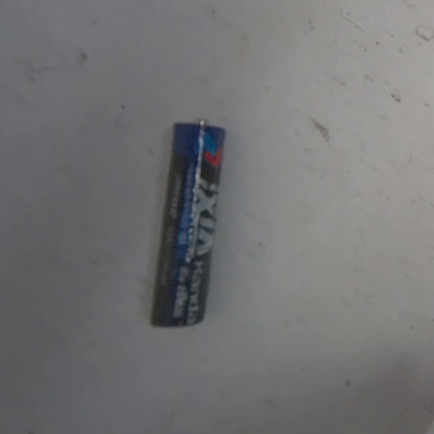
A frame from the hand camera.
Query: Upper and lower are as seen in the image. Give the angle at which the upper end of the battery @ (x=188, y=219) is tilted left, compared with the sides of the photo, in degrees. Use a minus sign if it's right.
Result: -6
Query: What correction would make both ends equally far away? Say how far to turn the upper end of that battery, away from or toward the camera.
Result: Turn it away from the camera by 6 degrees
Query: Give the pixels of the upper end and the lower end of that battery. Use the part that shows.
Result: (x=200, y=119) and (x=177, y=327)
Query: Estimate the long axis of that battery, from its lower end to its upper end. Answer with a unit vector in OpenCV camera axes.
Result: [0.07, -0.99, -0.10]
